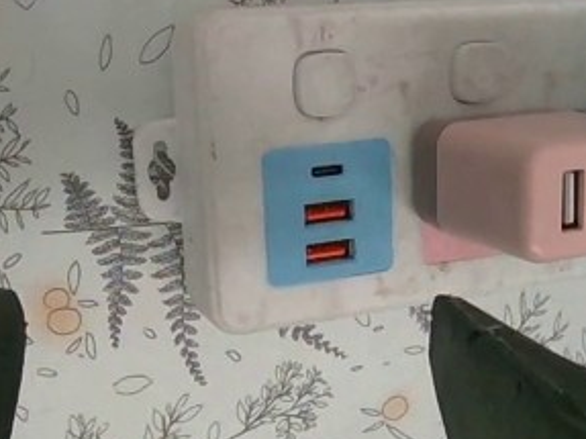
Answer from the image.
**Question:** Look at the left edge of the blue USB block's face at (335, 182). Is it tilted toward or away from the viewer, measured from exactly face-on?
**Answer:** toward

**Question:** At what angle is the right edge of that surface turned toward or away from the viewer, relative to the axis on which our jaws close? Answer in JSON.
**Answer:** {"direction": "away", "degrees": 18}

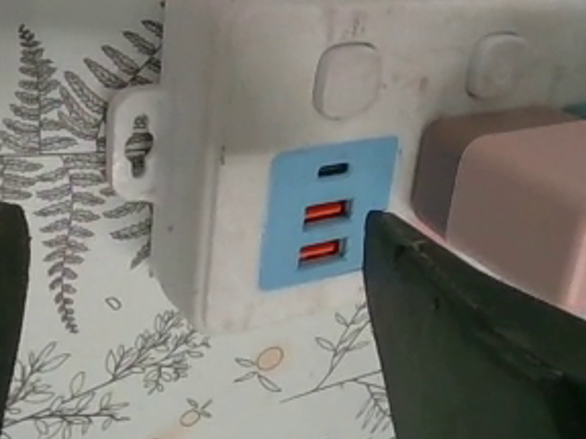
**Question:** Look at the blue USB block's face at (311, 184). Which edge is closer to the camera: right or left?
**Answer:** the left edge

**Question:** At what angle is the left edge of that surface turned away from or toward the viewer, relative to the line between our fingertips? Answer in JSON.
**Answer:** {"direction": "toward", "degrees": 27}

